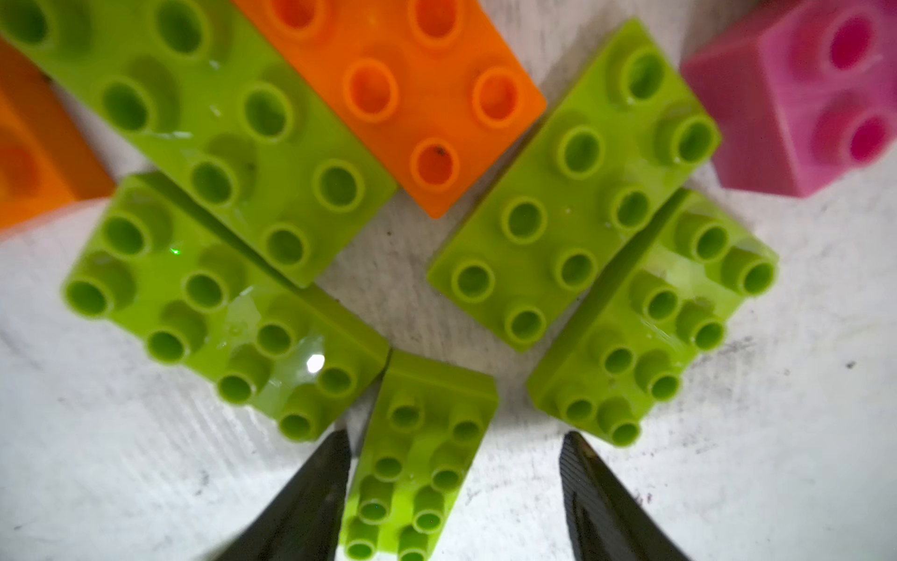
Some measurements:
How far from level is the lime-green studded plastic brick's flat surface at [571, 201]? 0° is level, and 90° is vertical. 4°
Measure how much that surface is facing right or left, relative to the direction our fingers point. Right by 2°
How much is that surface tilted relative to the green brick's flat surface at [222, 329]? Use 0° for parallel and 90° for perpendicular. 3°
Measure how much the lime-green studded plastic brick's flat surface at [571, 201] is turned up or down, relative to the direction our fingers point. Up by 9°
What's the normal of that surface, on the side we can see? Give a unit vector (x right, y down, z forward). (0.02, 0.31, -0.95)
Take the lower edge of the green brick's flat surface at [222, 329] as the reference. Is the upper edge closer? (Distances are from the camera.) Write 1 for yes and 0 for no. 1
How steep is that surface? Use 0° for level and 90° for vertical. 1°
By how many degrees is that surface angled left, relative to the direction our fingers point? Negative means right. -5
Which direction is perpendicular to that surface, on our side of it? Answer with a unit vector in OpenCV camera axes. (0.07, 0.31, -0.95)
